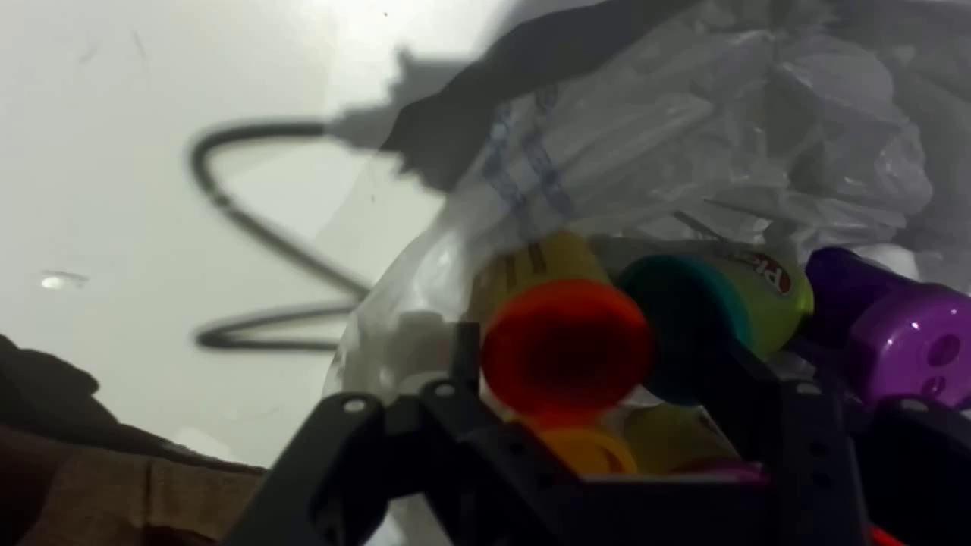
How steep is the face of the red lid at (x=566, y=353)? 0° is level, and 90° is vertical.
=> 2°
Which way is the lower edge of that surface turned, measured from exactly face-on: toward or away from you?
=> away
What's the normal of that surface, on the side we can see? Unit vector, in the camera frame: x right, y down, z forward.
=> x=0.05, y=0.36, z=-0.93
